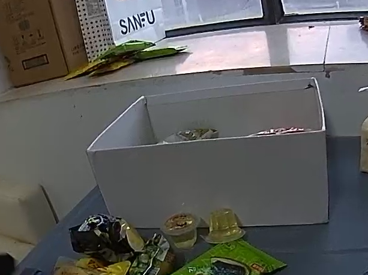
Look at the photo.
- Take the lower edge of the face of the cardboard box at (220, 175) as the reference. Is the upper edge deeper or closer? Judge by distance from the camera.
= closer
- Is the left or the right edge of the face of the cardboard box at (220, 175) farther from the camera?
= the left edge
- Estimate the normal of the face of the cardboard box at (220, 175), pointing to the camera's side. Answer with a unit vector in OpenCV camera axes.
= (-0.25, 0.42, -0.87)
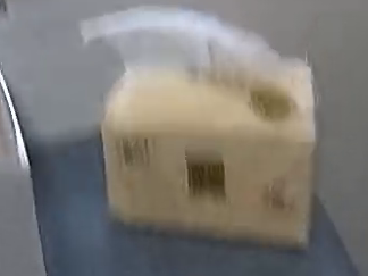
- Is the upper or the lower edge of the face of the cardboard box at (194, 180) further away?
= the lower edge
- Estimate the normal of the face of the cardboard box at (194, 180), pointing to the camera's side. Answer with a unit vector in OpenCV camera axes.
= (-0.17, 0.46, -0.87)
